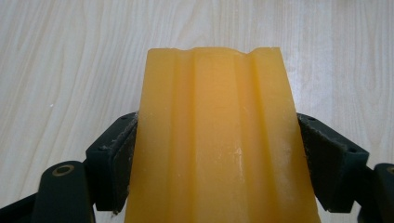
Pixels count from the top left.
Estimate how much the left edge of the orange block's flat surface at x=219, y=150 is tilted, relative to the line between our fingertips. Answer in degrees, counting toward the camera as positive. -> -1
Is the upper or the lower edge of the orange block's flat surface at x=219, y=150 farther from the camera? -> The upper edge
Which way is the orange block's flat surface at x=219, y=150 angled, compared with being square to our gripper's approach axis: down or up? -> Up
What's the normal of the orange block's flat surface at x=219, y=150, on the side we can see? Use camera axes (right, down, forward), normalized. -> [-0.01, -0.35, -0.94]
